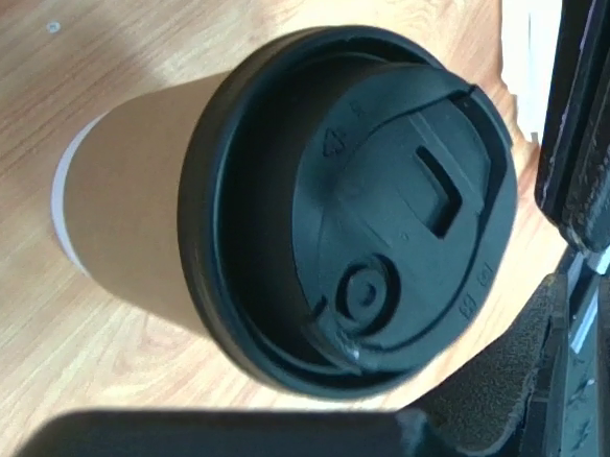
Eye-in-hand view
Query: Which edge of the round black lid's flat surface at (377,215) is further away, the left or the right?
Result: right
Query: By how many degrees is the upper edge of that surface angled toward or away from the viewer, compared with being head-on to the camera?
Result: 3° toward
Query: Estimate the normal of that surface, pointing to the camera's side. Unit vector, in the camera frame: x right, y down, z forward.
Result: x=0.60, y=0.05, z=-0.80
